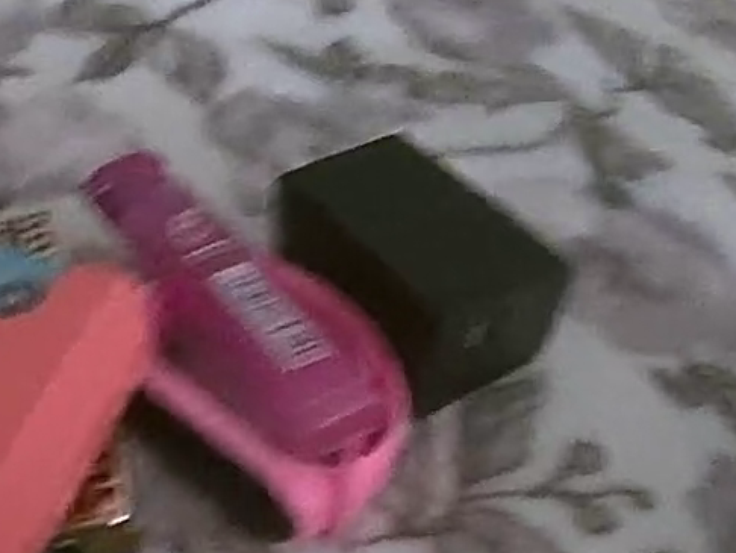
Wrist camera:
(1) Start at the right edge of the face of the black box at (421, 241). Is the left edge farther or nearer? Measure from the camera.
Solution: Nearer
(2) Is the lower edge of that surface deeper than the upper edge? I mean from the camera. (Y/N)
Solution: N
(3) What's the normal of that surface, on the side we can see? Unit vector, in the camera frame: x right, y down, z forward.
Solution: [0.12, -0.72, -0.68]
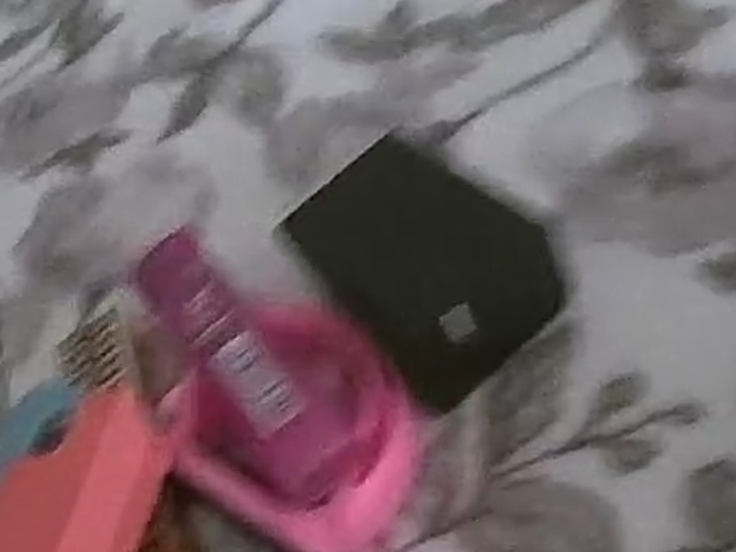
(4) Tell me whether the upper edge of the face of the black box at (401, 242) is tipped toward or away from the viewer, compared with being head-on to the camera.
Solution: Away from the viewer
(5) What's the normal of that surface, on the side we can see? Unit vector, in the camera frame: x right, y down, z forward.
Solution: [-0.36, -0.58, -0.73]
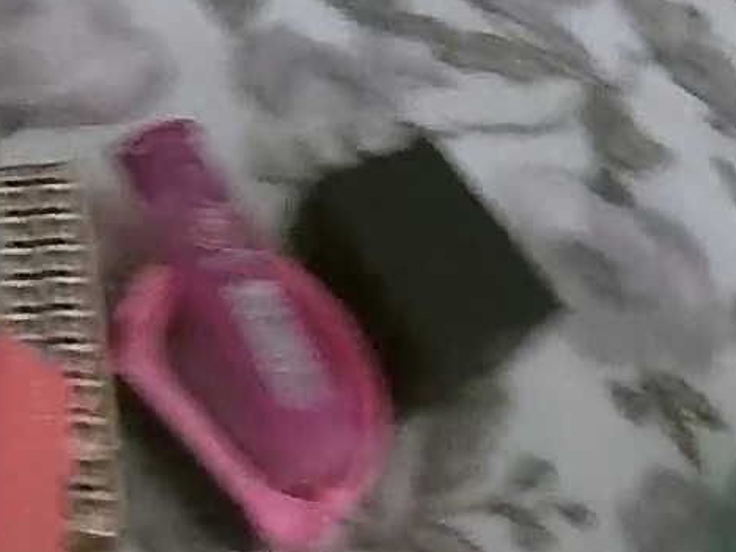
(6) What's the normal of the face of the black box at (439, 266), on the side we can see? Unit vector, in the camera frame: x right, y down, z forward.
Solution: [0.31, -0.51, -0.80]
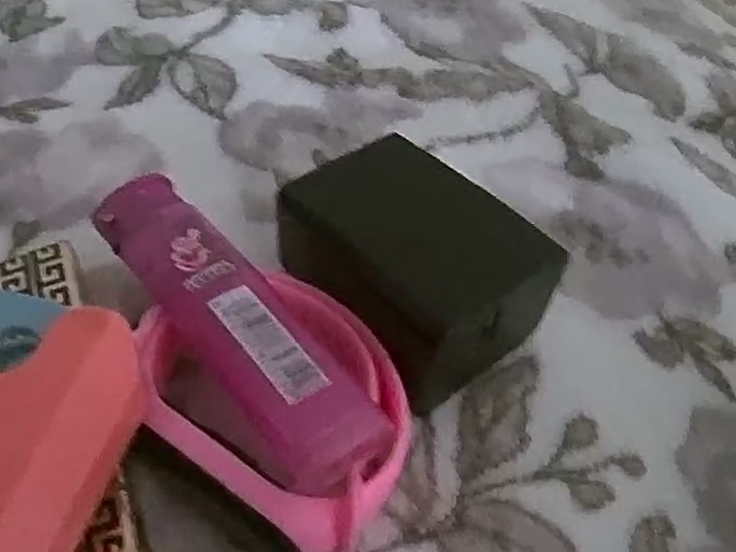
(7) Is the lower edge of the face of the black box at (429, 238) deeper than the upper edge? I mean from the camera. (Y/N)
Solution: N
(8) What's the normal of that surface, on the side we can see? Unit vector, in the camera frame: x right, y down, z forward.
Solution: [0.06, -0.67, -0.74]
